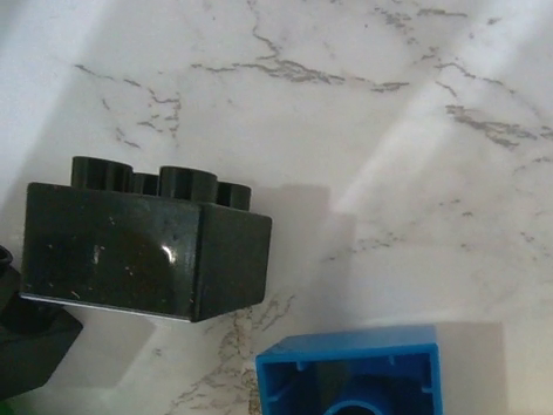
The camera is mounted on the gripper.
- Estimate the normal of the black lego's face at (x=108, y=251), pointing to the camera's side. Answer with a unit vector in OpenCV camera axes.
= x=-0.30, y=-0.08, z=-0.95
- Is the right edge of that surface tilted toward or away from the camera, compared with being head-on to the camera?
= toward
